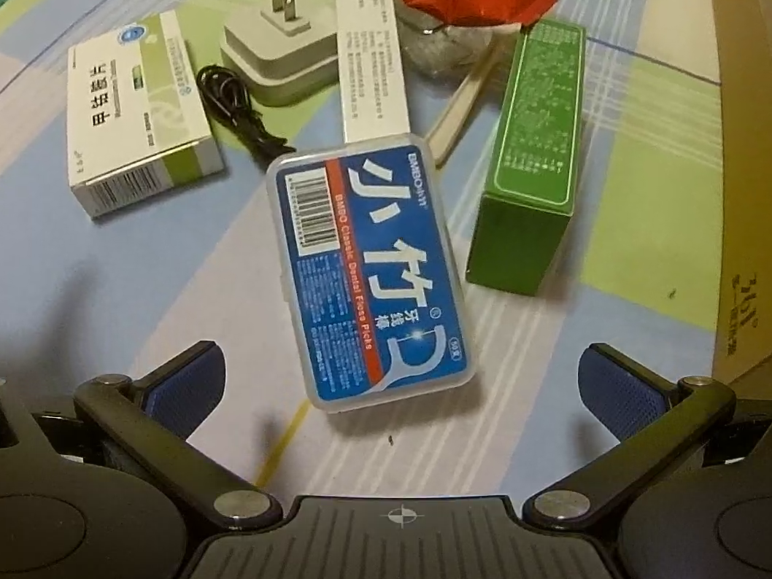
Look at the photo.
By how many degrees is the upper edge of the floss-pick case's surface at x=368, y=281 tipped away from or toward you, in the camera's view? Away by 3 degrees.
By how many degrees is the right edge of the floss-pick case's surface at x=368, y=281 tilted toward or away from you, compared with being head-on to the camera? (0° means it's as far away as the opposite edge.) Away by 1 degree.
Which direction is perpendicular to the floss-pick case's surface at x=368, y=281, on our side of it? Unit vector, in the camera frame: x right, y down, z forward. [0.05, -0.04, -1.00]
